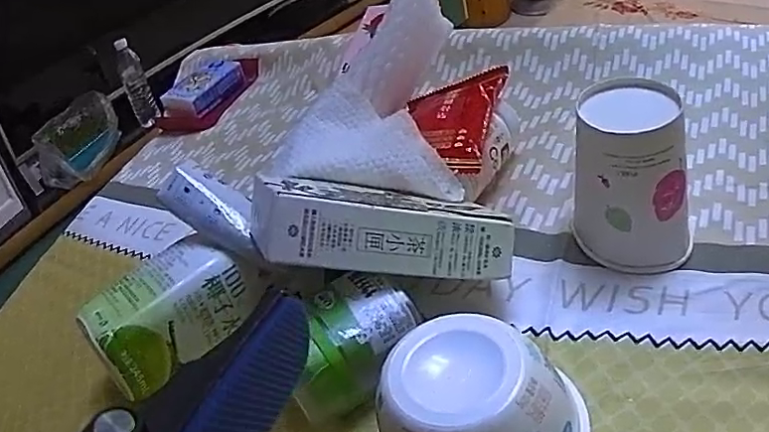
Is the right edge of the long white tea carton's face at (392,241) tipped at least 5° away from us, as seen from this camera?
yep

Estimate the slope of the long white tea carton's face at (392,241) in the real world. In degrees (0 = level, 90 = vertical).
67°

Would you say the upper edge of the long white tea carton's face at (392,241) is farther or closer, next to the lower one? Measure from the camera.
closer

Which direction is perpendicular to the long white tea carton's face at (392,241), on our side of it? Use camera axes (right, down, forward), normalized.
(0.32, 0.13, -0.94)

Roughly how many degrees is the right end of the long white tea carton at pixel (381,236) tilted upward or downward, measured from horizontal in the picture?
5° down

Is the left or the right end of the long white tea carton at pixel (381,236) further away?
right

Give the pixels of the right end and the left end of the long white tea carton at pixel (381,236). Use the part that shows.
(514,245) and (250,223)

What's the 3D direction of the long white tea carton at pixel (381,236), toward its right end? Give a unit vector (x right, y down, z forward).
(0.94, 0.08, 0.34)

